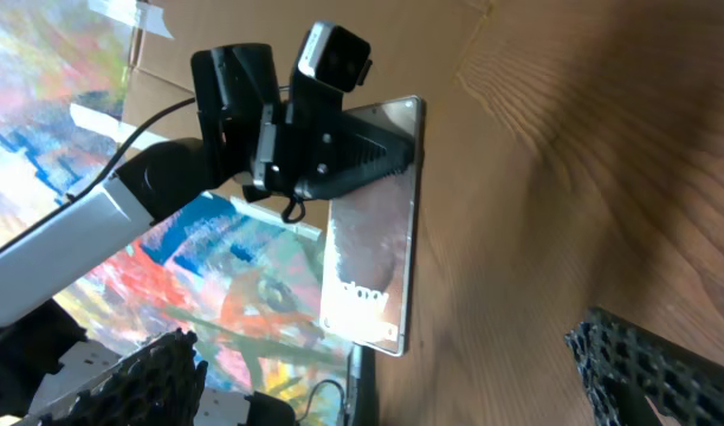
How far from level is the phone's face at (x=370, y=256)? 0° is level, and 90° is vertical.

38°.

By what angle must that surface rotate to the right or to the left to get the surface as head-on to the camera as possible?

Turn it right by 43°.

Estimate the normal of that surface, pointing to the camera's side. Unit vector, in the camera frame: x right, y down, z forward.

(-0.69, -0.04, -0.72)

